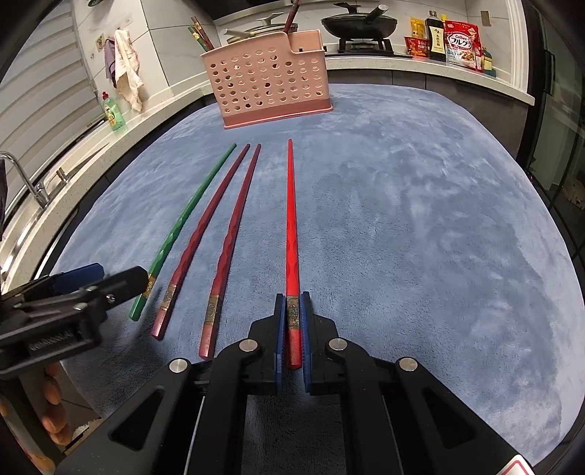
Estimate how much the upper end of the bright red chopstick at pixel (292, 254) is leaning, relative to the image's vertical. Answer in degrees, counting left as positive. 1
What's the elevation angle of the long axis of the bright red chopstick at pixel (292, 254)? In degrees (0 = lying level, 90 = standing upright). 2°
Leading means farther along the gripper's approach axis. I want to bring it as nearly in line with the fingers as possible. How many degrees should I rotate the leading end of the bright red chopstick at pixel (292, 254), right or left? turn it right by 1°
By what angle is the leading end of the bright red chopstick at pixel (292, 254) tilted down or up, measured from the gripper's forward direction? up by 34°
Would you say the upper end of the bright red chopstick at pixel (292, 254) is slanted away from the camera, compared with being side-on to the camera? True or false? true
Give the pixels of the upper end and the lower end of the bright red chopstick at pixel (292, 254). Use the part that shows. (290, 139) and (294, 369)
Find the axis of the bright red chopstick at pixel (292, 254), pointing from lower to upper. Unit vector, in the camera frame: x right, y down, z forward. [-0.01, -0.73, 0.68]
